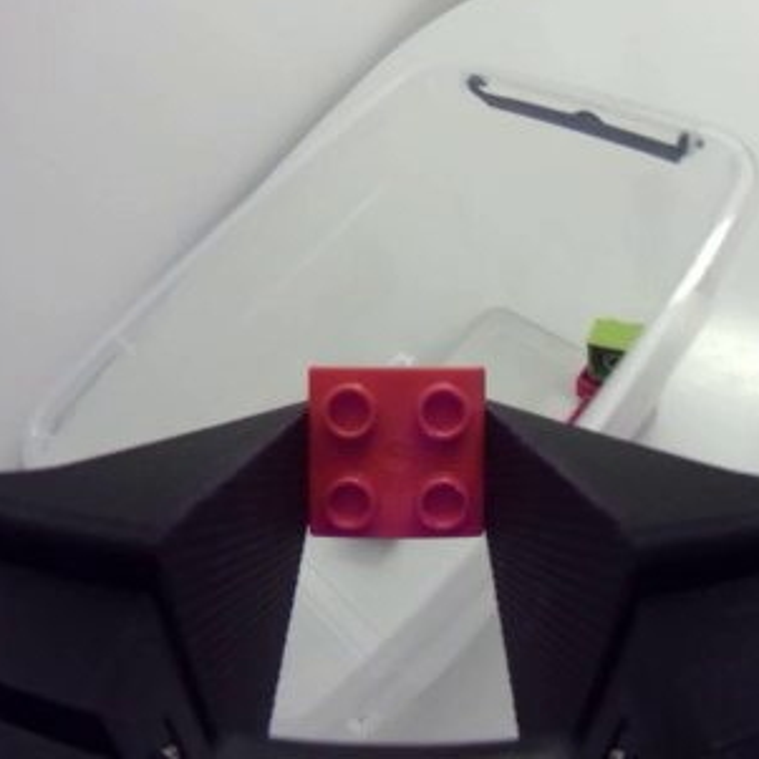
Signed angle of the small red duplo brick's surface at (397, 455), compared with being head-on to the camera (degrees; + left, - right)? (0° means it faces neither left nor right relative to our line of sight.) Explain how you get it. Normal (right, down, forward): x=-0.03, y=-0.01, z=-1.00
Result: 0
